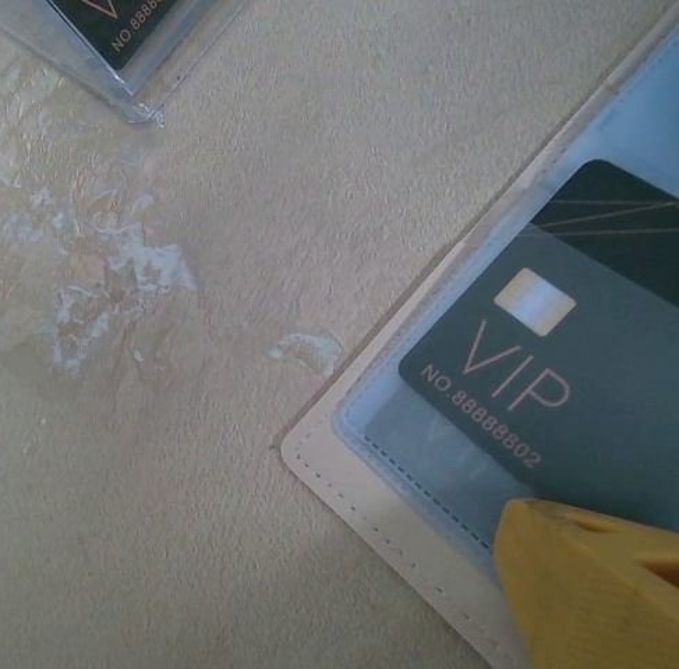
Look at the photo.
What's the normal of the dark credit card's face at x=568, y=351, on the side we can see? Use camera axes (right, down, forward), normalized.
(-0.14, -0.26, -0.96)
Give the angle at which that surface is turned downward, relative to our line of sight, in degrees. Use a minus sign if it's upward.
-13
